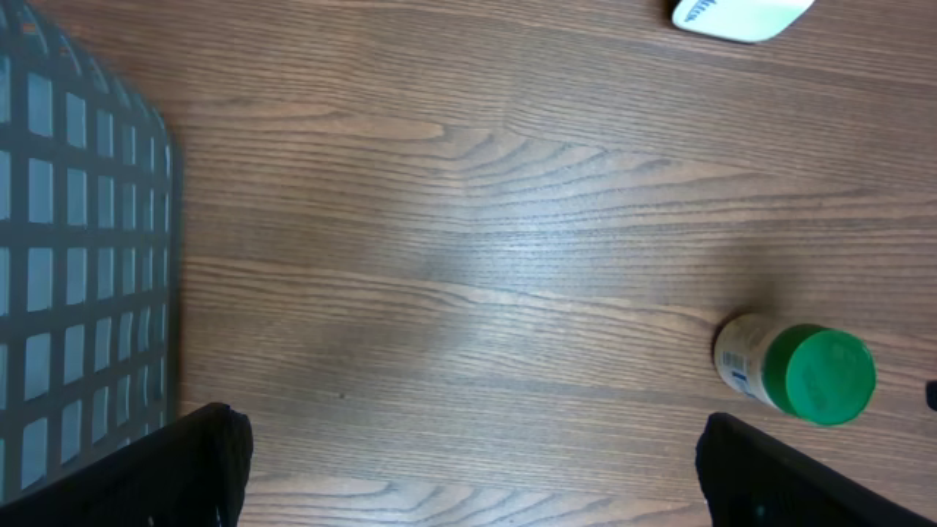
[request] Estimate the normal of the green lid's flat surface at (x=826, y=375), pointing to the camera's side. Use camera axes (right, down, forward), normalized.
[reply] (-0.11, 0.00, -0.99)
